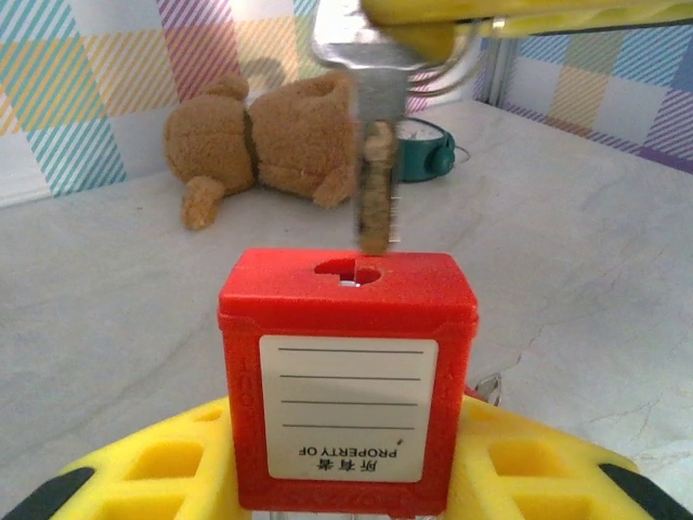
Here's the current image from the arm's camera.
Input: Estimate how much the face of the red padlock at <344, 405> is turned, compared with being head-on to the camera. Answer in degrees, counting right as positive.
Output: -2
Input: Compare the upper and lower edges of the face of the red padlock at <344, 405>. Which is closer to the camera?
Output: upper
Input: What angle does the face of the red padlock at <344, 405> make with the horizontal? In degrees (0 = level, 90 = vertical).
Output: 74 degrees
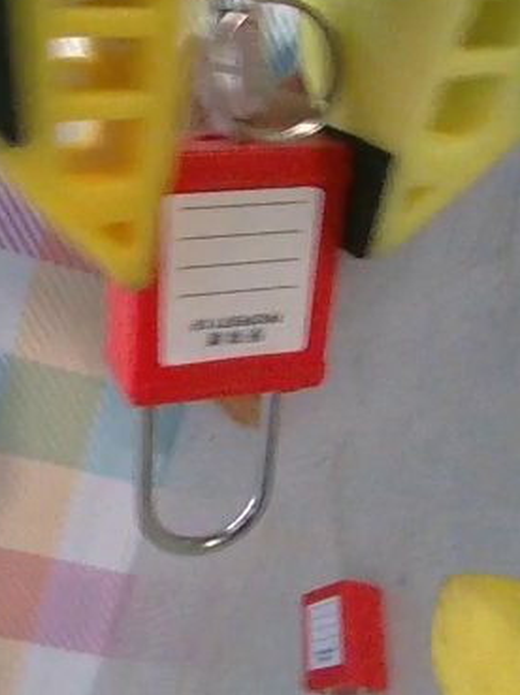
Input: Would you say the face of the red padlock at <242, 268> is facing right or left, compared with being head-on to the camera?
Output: right
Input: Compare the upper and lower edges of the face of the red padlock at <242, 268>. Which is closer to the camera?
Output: upper
